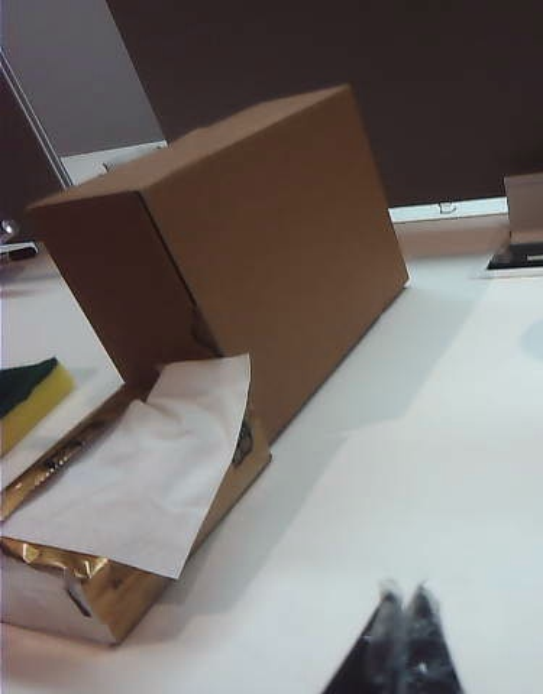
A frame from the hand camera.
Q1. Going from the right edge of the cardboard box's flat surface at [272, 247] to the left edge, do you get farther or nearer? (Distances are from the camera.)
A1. nearer

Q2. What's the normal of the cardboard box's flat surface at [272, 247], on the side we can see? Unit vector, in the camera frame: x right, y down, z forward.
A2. [0.77, 0.00, -0.64]

